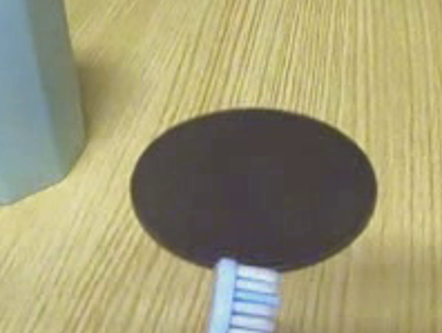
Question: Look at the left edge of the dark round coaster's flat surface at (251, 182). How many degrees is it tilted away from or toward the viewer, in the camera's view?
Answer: 0°

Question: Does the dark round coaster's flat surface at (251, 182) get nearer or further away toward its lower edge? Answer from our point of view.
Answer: Nearer

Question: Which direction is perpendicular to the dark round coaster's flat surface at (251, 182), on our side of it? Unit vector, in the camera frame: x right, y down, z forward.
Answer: (-0.04, -0.73, -0.69)

